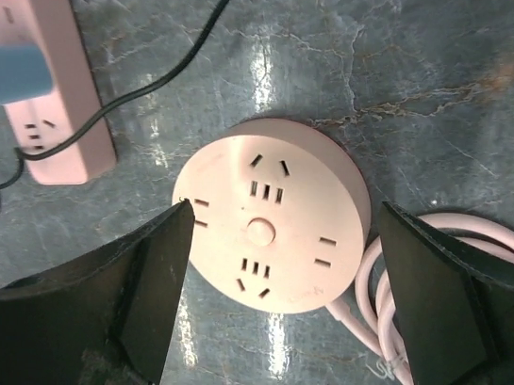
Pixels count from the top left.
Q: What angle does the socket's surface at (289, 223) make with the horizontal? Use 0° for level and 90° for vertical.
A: 0°
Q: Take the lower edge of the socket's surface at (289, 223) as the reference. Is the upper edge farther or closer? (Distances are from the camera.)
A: closer
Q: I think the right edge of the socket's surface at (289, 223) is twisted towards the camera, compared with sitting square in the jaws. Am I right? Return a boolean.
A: true
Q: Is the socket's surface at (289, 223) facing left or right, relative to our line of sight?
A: left
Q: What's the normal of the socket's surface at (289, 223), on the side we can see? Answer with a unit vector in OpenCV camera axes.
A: [-0.37, 0.42, -0.83]
